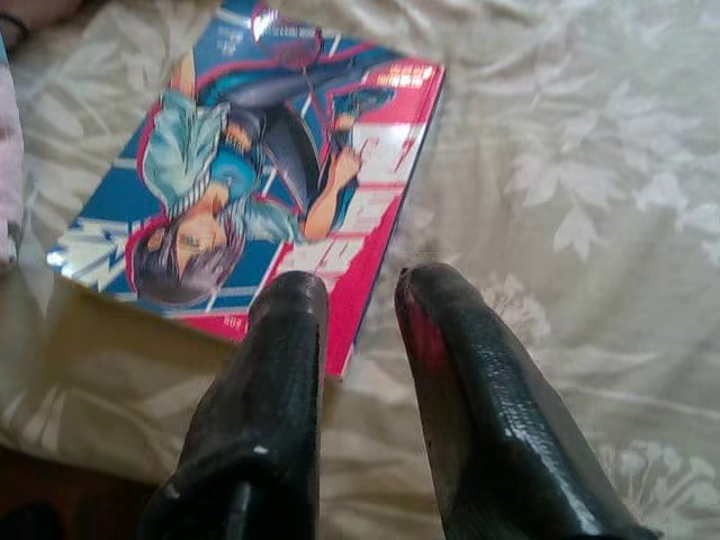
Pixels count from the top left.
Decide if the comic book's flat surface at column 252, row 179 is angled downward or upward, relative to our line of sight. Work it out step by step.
Normal (right, down, forward): x=0.14, y=-0.36, z=-0.92
Result: Up.

